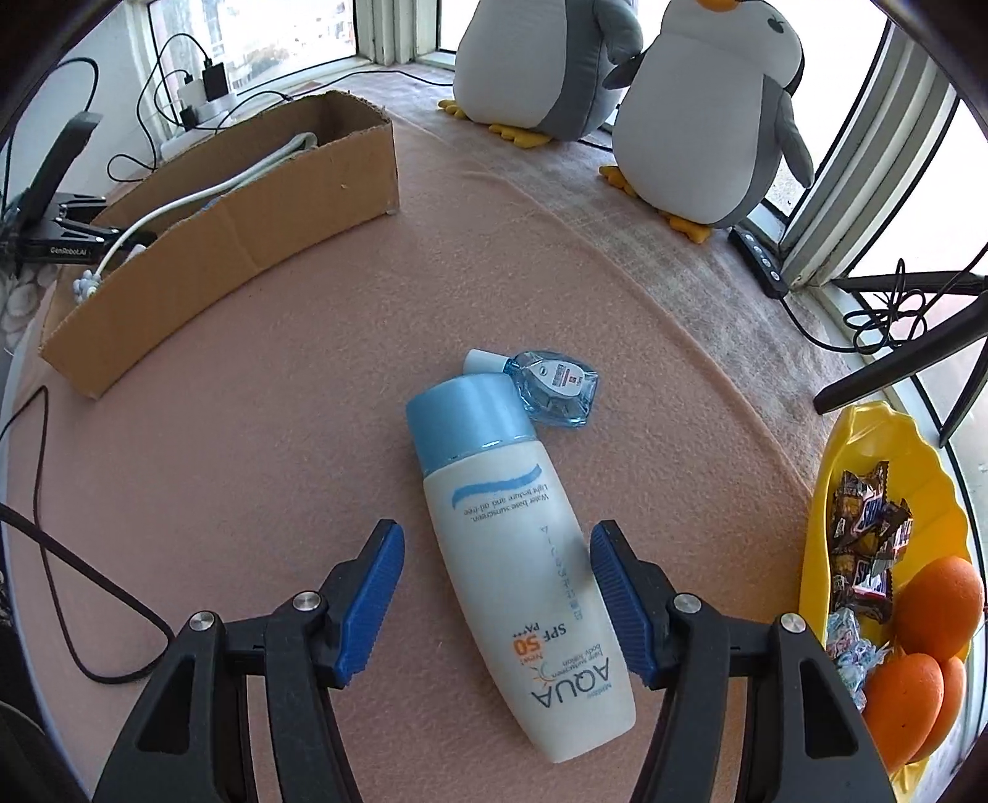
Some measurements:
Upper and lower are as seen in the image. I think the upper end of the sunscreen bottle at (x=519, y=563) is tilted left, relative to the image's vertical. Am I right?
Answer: yep
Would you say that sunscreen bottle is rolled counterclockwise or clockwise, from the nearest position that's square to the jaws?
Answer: counterclockwise
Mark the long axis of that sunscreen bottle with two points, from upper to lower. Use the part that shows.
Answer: (x=450, y=368) and (x=591, y=752)
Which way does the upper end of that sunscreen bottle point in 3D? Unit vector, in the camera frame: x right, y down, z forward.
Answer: (-0.33, -0.87, 0.36)
